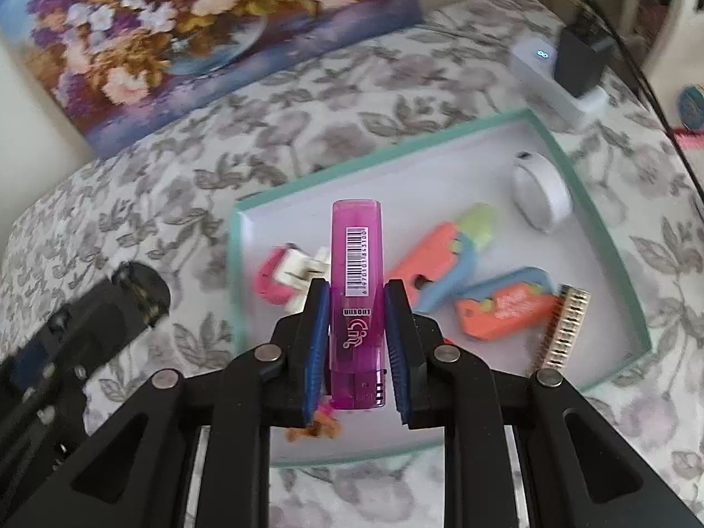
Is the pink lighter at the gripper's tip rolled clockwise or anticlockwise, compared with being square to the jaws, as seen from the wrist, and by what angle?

Anticlockwise by 1°

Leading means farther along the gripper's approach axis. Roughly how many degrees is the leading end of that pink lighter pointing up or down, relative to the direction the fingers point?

Up by 50°

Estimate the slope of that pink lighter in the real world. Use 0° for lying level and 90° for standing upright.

5°

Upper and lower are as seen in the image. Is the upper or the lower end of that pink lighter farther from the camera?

The upper end

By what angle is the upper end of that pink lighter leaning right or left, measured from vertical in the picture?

0°

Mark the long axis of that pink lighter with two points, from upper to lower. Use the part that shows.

(355,199) and (357,411)

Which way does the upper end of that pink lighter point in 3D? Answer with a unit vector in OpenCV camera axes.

[-0.01, -0.97, 0.25]

